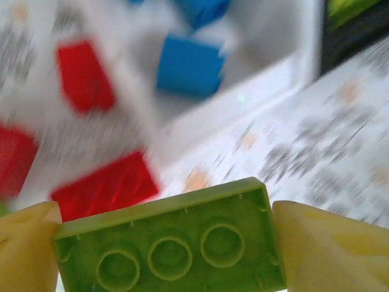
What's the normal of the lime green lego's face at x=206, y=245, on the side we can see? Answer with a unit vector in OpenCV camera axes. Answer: [0.09, 0.14, -0.99]
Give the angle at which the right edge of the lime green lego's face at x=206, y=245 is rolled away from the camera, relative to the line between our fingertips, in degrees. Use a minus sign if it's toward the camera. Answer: 0
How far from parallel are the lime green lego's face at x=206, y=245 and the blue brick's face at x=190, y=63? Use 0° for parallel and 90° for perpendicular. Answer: 14°
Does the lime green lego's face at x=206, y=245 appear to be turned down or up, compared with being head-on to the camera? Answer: Down
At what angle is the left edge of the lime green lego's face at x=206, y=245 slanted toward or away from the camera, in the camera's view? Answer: Toward by 7°
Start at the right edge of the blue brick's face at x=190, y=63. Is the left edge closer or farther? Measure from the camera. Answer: Closer
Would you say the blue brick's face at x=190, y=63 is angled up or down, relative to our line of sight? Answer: Up
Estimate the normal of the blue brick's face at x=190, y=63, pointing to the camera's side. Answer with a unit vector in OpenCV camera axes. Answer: [0.17, -0.10, -0.98]
